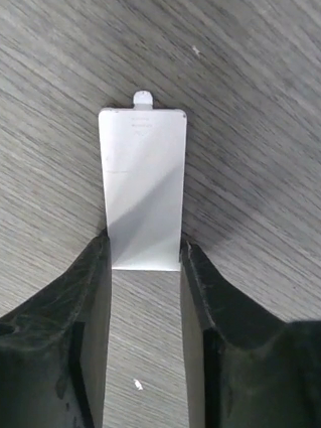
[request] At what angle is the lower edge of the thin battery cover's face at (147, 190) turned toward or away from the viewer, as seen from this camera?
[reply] Away by 35°
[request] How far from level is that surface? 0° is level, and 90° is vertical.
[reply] 2°
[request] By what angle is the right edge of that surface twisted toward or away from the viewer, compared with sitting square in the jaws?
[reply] Toward by 1°
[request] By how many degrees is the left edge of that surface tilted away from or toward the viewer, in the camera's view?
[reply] Away by 3°
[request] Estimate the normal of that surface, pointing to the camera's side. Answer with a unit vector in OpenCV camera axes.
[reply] (-0.01, 0.62, -0.79)
